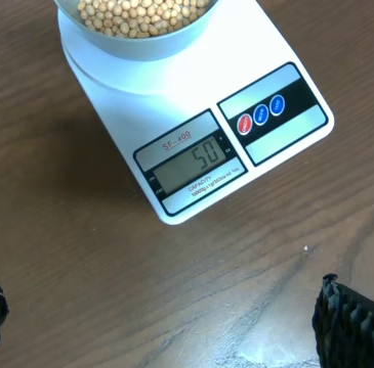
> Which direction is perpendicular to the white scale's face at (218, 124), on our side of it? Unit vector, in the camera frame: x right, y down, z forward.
x=0.08, y=-0.08, z=-0.99
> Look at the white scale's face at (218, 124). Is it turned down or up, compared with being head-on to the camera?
up
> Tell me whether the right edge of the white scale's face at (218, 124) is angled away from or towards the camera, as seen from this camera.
away
